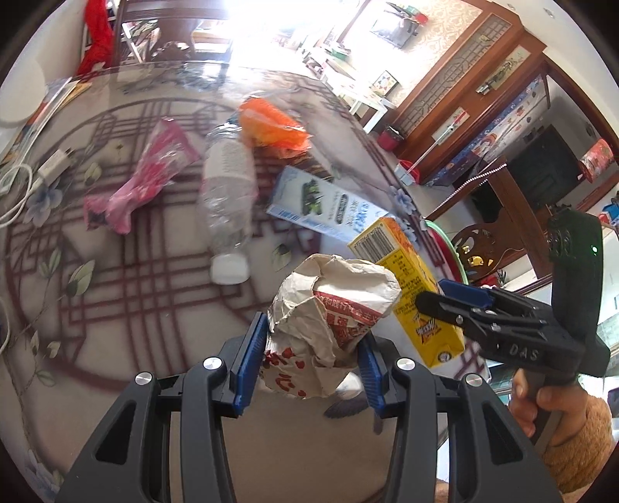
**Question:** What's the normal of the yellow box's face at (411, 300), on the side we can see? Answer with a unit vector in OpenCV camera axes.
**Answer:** x=-0.56, y=0.09, z=-0.82

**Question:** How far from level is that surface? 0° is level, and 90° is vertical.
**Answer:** 69°

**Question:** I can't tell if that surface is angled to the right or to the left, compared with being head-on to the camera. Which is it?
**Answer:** to the left

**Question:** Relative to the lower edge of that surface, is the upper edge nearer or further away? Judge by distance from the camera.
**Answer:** nearer

